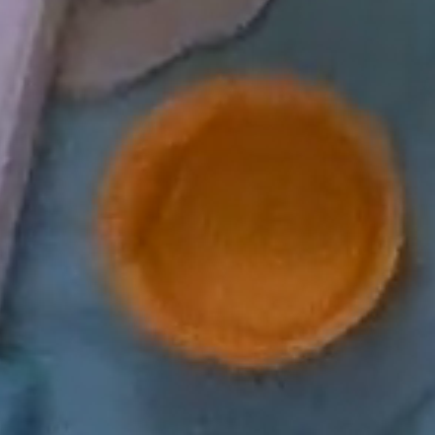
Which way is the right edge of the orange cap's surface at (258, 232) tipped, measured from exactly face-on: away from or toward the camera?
Toward
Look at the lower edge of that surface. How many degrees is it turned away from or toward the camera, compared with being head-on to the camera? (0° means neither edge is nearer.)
0 degrees
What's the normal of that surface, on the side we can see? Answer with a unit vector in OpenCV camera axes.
[-0.25, 0.00, -0.97]
